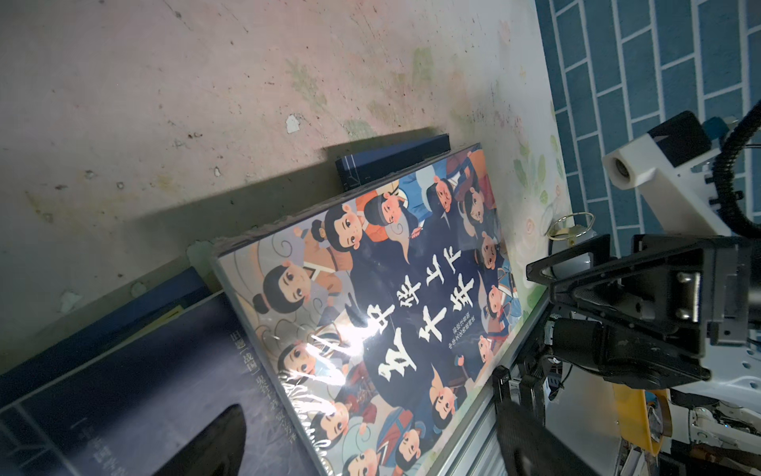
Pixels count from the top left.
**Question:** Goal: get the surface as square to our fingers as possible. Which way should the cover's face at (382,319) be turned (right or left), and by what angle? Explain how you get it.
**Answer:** Normal (right, down, forward): [0.63, -0.08, -0.77]
Fingers: [-0.05, -0.38, 0.92]
Result: Turn it left by 40°.

